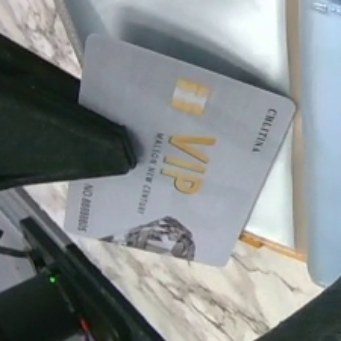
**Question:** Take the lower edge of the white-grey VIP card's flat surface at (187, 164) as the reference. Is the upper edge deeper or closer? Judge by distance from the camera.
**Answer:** Closer

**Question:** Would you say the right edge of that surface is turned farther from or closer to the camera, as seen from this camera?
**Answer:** Closer

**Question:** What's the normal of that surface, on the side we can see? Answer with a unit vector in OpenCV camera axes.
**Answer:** [-0.30, 0.66, -0.69]

